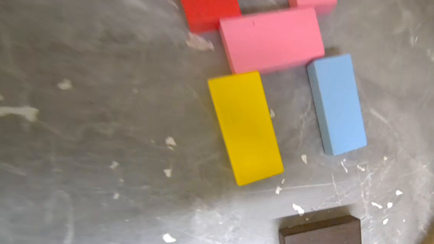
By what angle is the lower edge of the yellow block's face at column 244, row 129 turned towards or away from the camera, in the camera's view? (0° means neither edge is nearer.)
4° towards

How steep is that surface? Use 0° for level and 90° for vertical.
1°

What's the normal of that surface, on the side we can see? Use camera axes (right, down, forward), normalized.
(0.02, -0.09, -1.00)

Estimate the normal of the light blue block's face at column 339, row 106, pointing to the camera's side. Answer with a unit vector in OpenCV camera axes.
(0.00, -0.09, -1.00)

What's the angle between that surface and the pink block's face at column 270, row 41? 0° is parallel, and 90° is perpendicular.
2°

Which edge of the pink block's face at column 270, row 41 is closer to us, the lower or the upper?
Lower

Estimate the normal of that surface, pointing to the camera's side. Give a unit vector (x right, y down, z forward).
(0.03, -0.08, -1.00)

